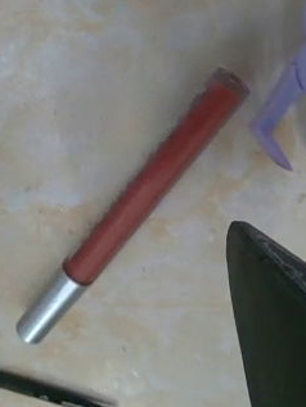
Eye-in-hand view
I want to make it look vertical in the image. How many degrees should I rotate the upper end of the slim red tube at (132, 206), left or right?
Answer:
turn it 39° left
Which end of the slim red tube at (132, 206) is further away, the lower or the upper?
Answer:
lower
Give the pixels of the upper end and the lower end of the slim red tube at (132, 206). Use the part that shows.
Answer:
(237, 77) and (24, 339)
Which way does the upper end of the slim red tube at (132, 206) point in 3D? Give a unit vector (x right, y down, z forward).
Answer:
[0.56, -0.68, -0.47]
